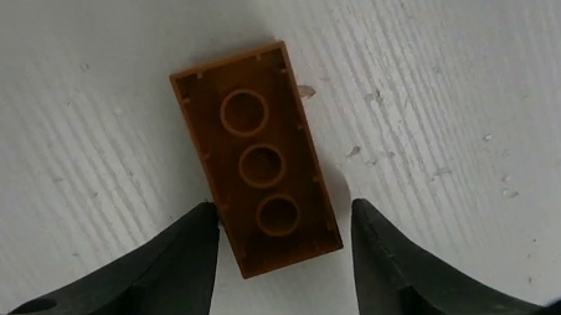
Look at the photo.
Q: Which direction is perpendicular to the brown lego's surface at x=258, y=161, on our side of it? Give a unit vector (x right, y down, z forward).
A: (0.07, 0.28, -0.96)
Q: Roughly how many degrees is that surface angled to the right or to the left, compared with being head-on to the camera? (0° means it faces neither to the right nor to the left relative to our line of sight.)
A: right by 2 deg
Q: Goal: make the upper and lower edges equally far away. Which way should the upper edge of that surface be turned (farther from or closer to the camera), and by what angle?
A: turn it farther from the camera by 17 deg
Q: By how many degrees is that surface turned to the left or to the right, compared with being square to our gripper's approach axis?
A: right by 8 deg
